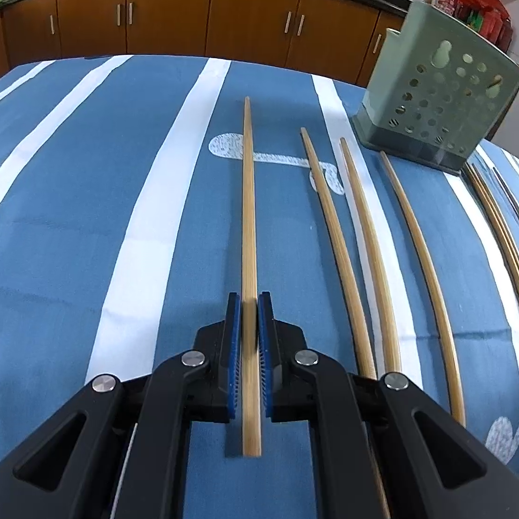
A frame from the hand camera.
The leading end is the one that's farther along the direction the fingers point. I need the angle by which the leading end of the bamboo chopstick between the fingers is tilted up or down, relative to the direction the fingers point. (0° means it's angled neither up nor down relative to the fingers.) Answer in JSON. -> {"direction": "up", "degrees": 36}
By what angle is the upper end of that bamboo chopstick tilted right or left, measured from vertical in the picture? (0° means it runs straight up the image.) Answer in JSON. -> {"direction": "left", "degrees": 1}
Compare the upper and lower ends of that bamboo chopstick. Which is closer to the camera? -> lower
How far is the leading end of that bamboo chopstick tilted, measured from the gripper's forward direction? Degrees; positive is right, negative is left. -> 0
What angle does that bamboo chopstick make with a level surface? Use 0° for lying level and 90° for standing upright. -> 0 deg
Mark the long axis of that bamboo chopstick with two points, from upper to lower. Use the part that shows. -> x=247, y=97 and x=251, y=456
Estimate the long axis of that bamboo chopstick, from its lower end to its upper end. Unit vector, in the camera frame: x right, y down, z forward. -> [-0.03, -0.84, 0.54]
